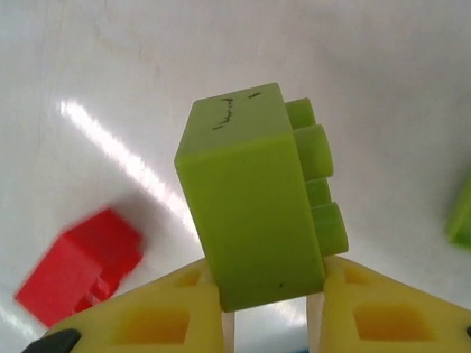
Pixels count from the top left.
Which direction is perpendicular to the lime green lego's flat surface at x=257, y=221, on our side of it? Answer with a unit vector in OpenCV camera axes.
[-0.01, 0.47, -0.88]
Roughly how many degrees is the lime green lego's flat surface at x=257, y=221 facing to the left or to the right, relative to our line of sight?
right by 3 deg
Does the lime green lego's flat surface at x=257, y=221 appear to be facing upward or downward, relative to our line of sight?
down
